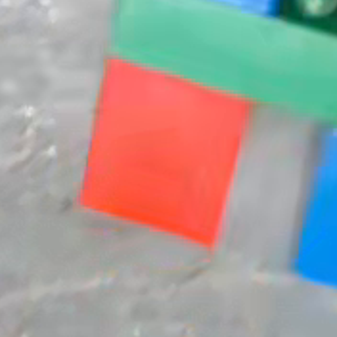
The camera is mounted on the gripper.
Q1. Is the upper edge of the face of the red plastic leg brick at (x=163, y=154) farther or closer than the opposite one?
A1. Closer

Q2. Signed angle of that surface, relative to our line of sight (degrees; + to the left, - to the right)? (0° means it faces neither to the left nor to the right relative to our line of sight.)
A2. 15

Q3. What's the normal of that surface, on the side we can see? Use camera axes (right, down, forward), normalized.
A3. (-0.21, 0.61, -0.76)

